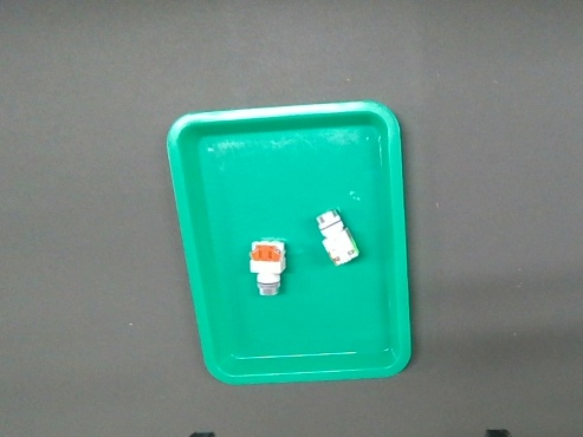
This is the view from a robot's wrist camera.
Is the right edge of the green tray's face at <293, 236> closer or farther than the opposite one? closer
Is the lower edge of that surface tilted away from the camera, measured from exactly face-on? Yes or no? yes
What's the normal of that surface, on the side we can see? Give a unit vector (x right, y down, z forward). (-0.20, 0.12, -0.97)
